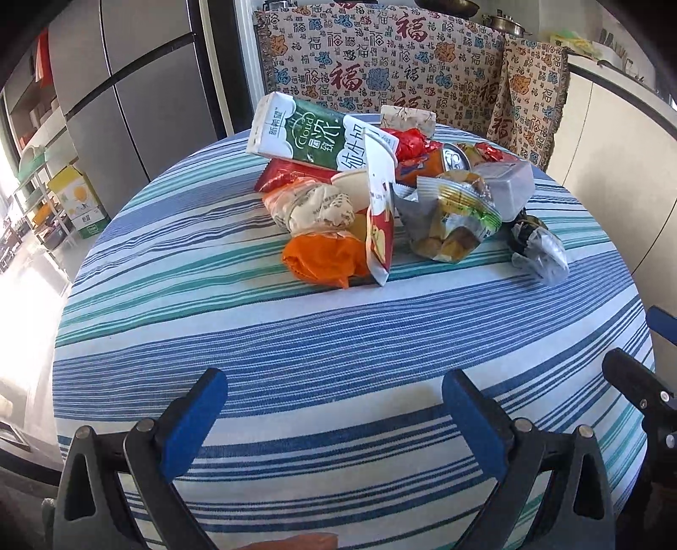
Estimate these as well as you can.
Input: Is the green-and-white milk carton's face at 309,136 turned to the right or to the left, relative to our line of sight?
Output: to the right
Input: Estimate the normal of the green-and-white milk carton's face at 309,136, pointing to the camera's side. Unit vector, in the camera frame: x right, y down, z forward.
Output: x=0.48, y=0.47, z=-0.74
